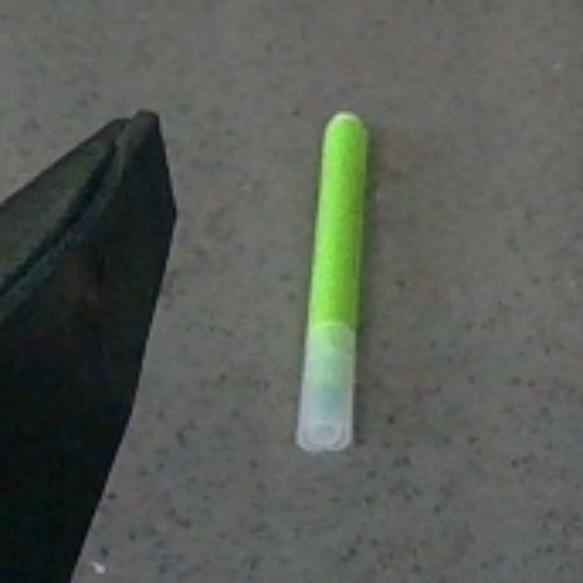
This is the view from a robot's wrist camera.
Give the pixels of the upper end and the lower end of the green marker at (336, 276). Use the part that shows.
(347, 113) and (325, 449)
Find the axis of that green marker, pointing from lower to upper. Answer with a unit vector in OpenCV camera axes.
[0.06, -0.76, 0.65]
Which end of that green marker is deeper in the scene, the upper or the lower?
Upper.
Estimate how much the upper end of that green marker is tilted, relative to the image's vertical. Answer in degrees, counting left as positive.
-4
